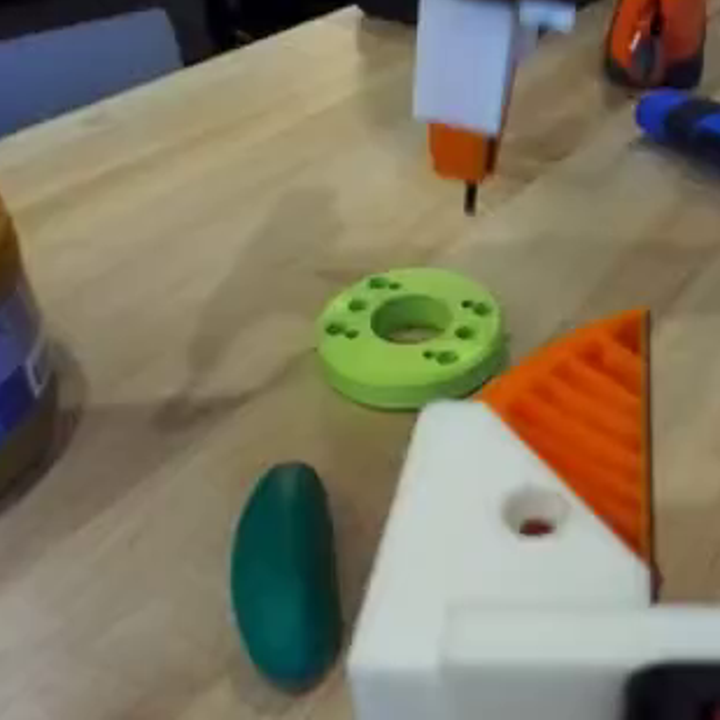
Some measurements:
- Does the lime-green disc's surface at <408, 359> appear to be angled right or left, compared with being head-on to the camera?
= left
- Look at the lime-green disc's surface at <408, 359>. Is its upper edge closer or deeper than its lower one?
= deeper
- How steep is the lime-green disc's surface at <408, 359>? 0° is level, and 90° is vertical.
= 1°
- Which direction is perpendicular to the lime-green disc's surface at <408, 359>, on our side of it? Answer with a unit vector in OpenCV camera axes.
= (-0.14, -0.74, -0.66)
